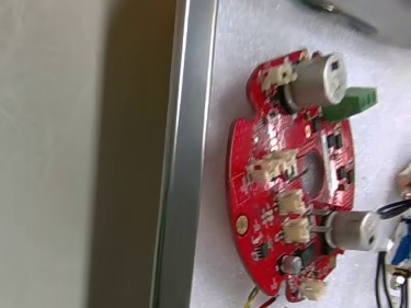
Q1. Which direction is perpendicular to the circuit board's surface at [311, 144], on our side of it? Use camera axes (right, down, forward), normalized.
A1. [0.75, -0.03, -0.67]

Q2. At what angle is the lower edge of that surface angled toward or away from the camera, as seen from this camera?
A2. 2 degrees toward.

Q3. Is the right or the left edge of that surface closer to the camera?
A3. Left.

